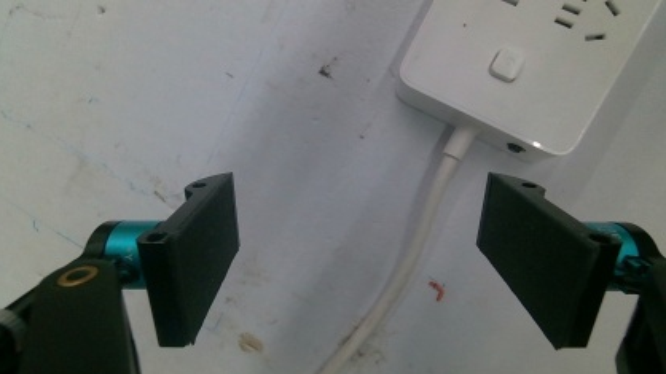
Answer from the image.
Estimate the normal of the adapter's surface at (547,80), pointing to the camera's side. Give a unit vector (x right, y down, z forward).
[-0.15, -0.02, -0.99]
